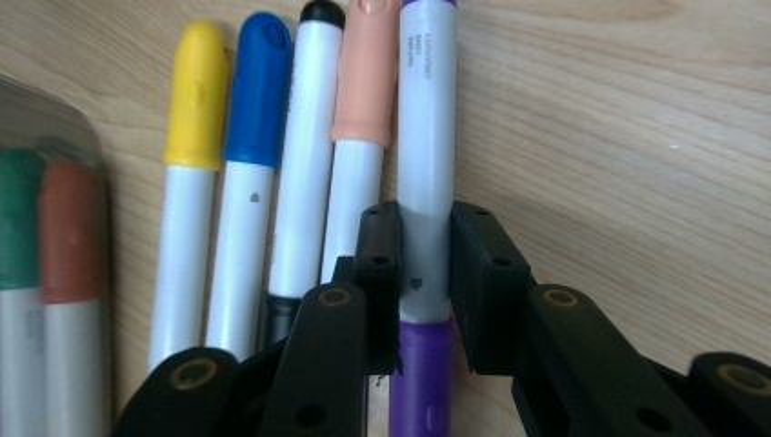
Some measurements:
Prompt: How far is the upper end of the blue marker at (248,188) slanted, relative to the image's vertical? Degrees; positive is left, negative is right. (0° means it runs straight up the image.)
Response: -6

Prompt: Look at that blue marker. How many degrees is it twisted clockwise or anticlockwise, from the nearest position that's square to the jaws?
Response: 7° clockwise

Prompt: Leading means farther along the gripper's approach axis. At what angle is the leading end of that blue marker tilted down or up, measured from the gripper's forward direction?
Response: 74° up

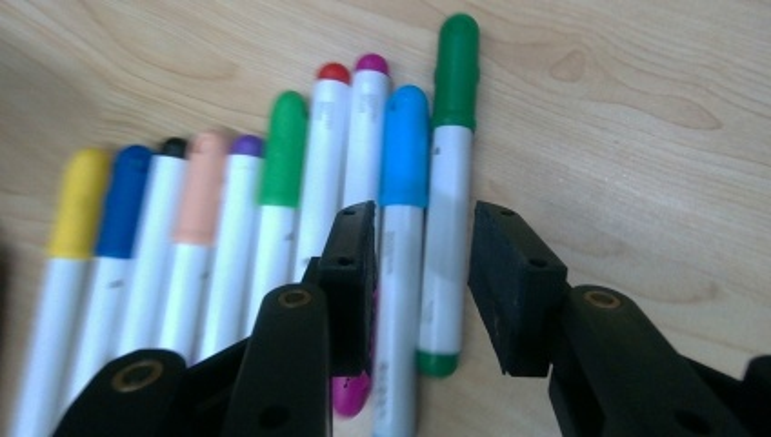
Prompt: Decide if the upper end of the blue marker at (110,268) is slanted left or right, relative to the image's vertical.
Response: right

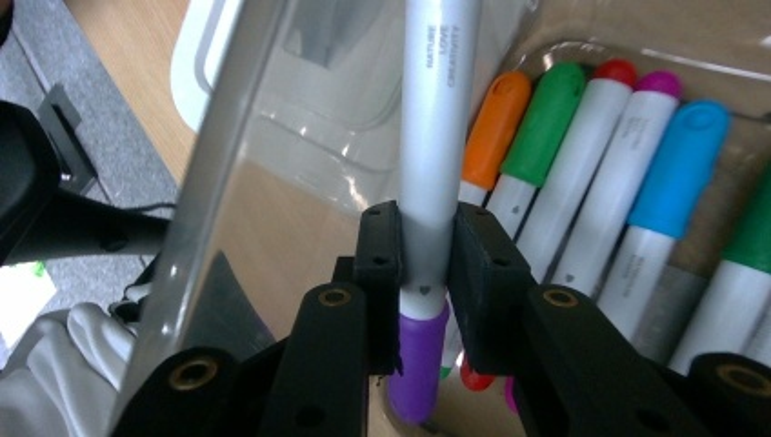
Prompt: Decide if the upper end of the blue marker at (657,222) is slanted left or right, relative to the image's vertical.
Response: right

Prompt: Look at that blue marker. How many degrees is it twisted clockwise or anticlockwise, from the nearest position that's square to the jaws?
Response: 20° clockwise

